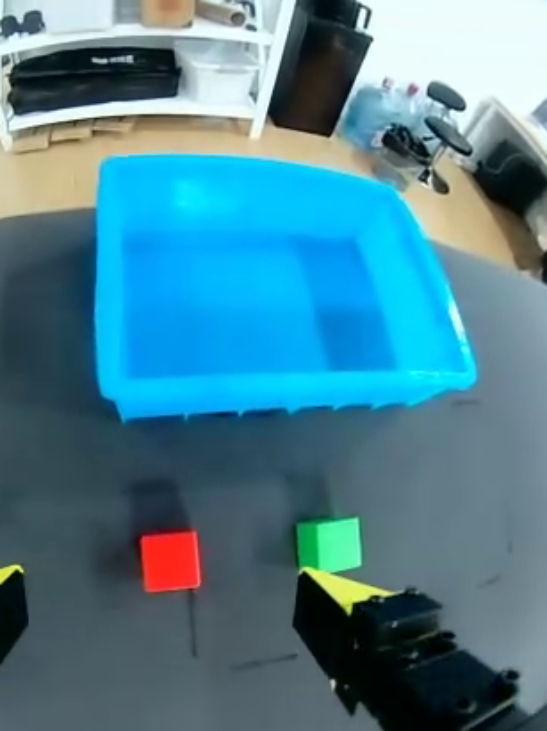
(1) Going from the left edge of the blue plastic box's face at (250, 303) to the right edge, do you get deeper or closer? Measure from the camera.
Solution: deeper
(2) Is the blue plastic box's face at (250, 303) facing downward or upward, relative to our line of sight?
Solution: upward
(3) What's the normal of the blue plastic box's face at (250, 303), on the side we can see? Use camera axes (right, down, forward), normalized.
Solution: (0.32, -0.36, -0.88)
